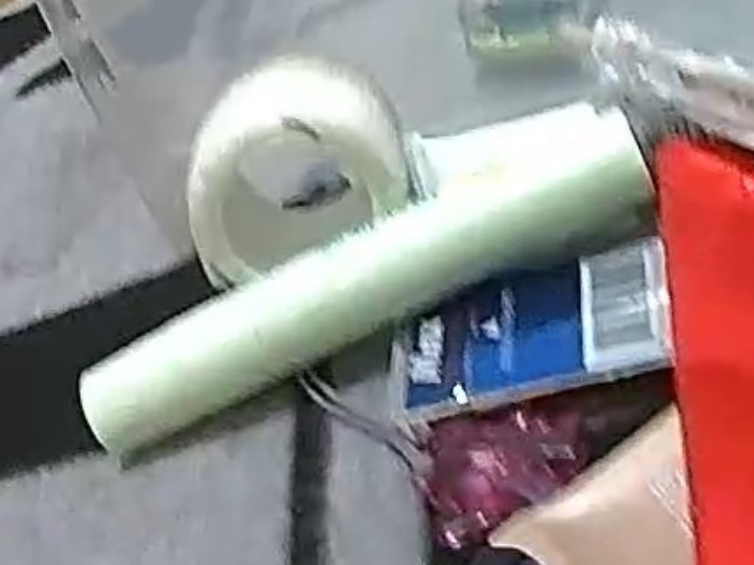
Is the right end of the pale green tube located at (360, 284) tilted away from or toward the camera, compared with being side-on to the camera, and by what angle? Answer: toward by 14°
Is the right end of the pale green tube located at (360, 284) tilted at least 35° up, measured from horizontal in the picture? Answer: no
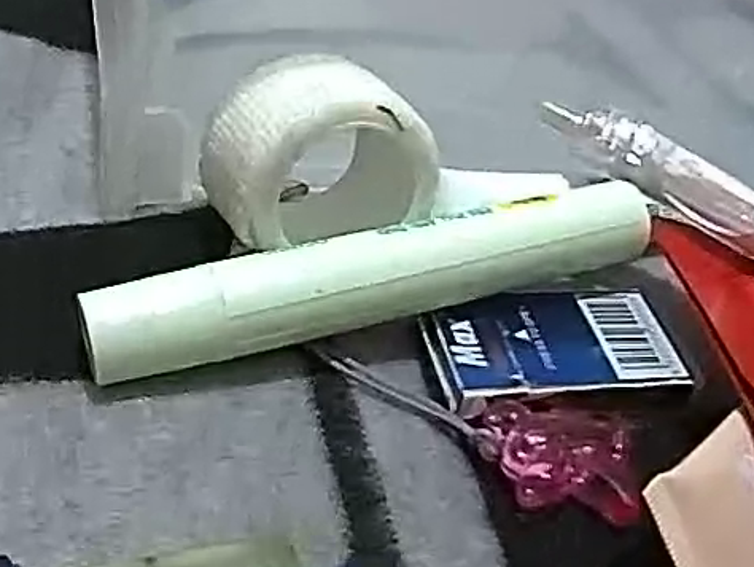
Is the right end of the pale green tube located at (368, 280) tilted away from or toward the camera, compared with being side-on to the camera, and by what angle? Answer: away by 24°
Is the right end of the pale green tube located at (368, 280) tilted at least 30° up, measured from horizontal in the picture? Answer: no
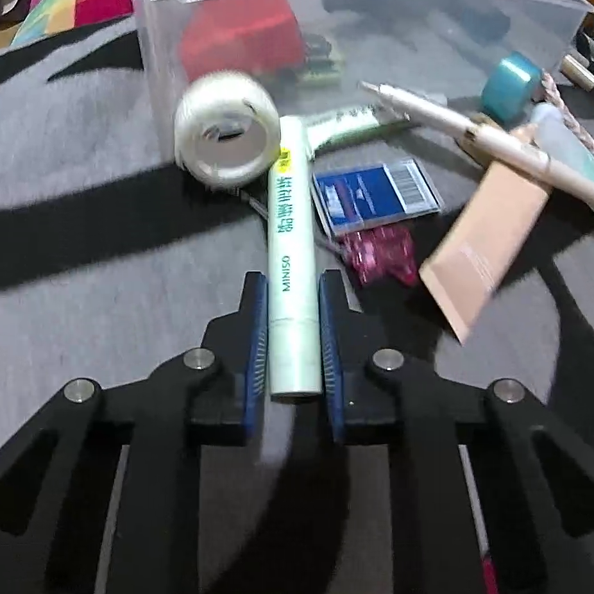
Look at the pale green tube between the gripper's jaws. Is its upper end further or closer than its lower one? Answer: further
